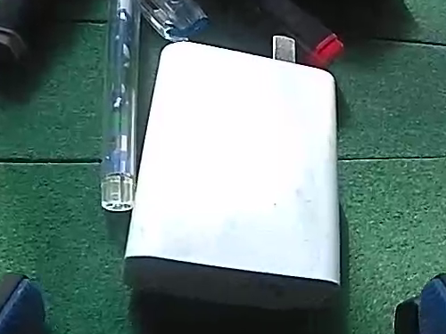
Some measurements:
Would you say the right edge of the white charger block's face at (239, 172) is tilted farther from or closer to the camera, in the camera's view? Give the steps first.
Normal (right, down, forward): [0.17, -0.46, -0.87]
Result: Farther from the camera
